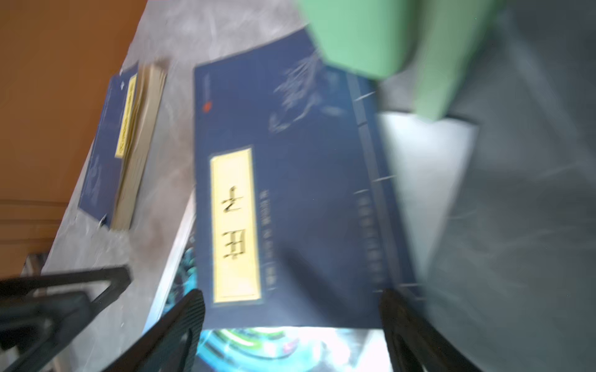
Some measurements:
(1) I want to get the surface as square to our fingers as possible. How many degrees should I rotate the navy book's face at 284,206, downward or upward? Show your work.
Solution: Normal (right, down, forward): (-0.29, -0.18, -0.94)
Fingers: (-0.04, -0.47, 0.88)
Result: turn it down by 39°
